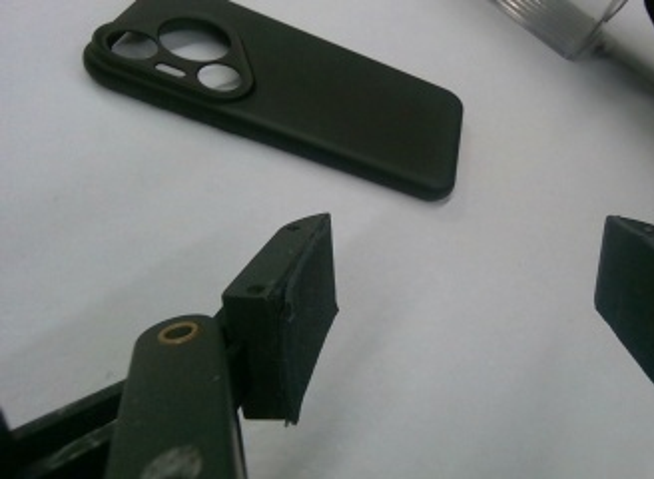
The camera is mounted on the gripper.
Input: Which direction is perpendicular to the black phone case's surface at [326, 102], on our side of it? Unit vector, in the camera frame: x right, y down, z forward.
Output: x=0.18, y=-0.51, z=-0.84
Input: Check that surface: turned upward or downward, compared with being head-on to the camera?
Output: upward
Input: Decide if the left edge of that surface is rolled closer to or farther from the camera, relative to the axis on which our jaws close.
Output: closer to the camera
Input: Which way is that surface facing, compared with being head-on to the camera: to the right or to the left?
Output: to the right
